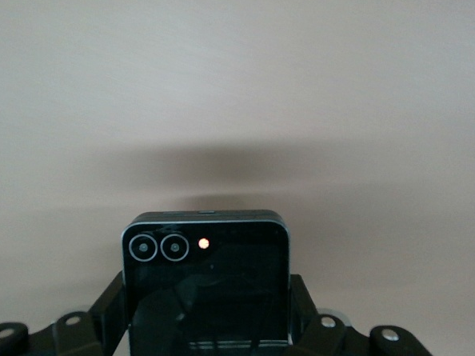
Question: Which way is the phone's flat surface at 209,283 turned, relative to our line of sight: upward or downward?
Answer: Downward.

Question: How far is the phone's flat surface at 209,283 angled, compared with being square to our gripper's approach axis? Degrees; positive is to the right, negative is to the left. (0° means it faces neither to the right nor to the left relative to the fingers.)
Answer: 0

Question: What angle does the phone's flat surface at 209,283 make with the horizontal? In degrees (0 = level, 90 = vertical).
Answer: 7 degrees.

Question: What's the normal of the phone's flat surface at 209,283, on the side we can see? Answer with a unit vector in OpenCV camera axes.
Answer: [0.03, 0.10, -0.99]

